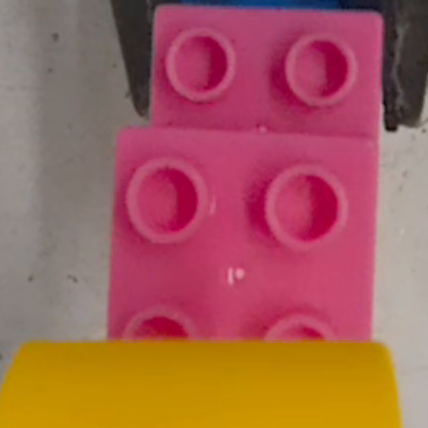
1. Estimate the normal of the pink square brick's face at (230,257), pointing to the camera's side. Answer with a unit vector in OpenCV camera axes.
(-0.11, 0.03, -0.99)
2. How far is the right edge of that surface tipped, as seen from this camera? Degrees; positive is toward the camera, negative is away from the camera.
6
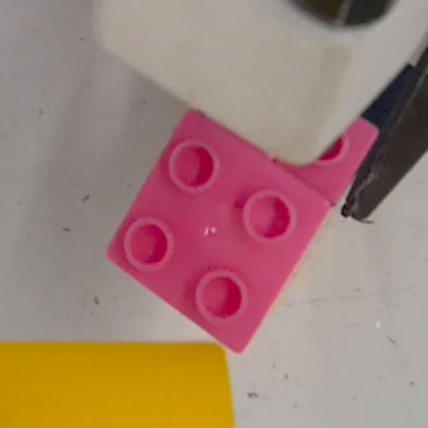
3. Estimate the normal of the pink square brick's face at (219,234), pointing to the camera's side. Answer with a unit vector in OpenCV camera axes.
(-0.14, 0.11, -0.98)
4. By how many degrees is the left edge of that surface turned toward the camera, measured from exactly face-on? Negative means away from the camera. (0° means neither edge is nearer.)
-8
